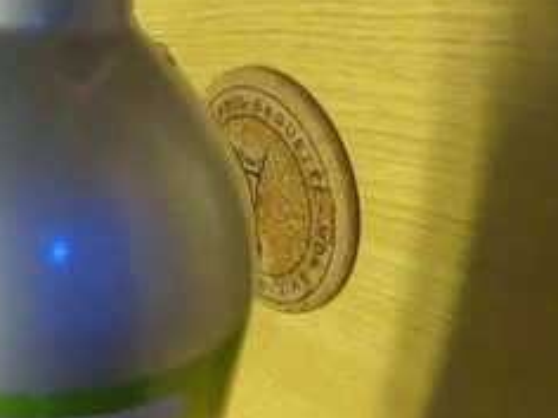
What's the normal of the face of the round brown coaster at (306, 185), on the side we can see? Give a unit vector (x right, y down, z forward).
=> x=-0.82, y=0.07, z=-0.57
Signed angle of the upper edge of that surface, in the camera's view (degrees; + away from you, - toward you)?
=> -5
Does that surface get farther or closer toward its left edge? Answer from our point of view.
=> farther
